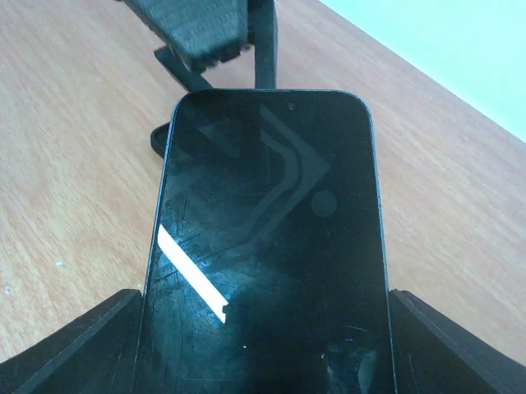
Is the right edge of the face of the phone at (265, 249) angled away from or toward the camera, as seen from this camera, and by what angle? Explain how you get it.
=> Normal (right, down, forward): (-0.01, -0.32, -0.95)
Result: 0 degrees
